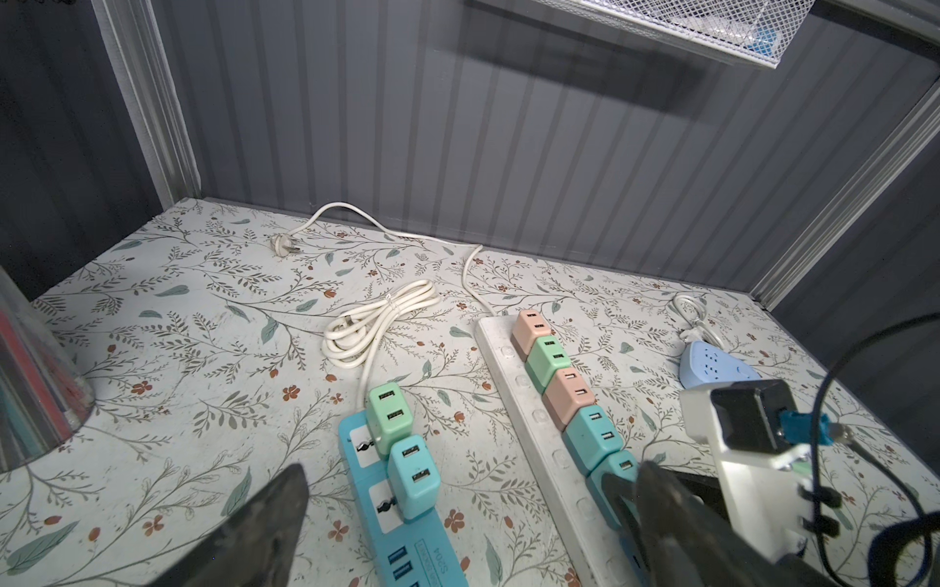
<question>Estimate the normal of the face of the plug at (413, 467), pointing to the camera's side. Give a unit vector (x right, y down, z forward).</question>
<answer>[0.18, -0.76, -0.62]</answer>
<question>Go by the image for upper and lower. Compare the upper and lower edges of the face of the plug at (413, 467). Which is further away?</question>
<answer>Upper</answer>
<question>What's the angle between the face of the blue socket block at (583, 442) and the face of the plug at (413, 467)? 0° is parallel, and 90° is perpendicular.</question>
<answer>87 deg</answer>
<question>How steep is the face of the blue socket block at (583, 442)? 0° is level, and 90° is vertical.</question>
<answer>89 deg</answer>
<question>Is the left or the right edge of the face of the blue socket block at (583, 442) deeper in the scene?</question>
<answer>Left</answer>
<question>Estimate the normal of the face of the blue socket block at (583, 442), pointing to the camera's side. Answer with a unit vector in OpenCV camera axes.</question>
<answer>[-0.91, 0.05, -0.41]</answer>
